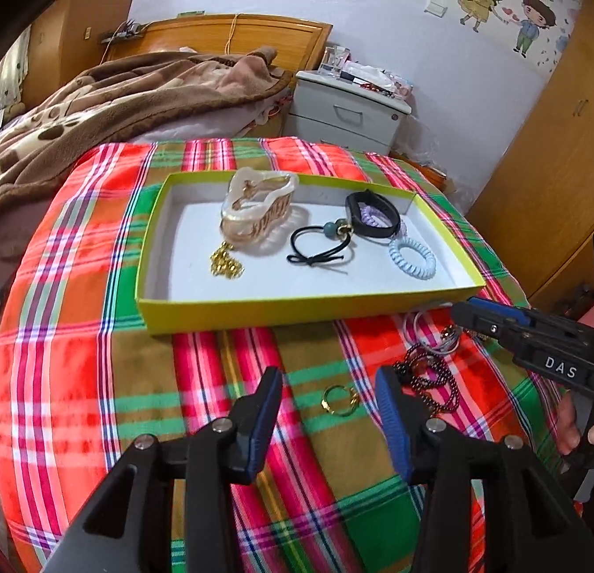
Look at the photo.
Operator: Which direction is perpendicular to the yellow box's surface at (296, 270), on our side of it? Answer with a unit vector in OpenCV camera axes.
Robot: x=0.21, y=-0.63, z=-0.75
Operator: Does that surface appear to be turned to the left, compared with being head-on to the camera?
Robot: no
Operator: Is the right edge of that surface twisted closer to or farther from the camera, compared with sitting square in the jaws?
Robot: farther
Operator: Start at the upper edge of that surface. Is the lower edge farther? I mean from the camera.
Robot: no
